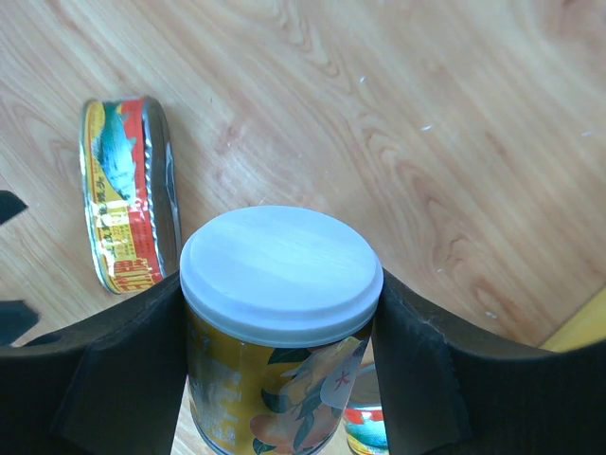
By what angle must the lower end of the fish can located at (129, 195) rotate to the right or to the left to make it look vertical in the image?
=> turn it left by 6 degrees
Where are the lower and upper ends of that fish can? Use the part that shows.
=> (140, 289) and (119, 96)
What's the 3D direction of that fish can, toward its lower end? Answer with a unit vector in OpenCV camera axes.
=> (0.09, 0.99, 0.04)
